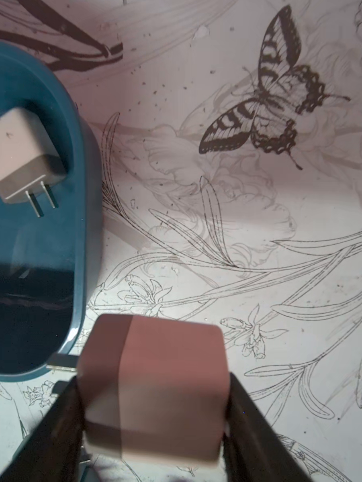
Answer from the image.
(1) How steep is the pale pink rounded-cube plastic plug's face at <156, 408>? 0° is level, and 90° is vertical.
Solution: 5°.
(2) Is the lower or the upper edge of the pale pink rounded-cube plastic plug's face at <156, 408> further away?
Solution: Lower.
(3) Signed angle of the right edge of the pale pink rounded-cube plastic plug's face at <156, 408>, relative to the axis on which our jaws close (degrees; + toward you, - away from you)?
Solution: 6
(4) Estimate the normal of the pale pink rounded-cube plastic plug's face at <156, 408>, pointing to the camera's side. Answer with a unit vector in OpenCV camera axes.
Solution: [-0.01, 0.26, -0.97]
